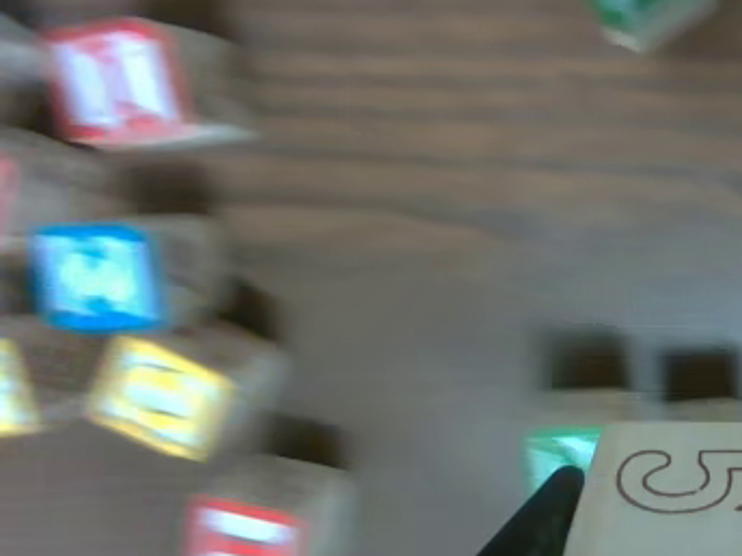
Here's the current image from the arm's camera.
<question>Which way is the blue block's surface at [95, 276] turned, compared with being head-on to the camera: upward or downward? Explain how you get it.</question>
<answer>Normal (right, down, forward): [-0.42, 0.18, -0.89]
Result: Downward.</answer>
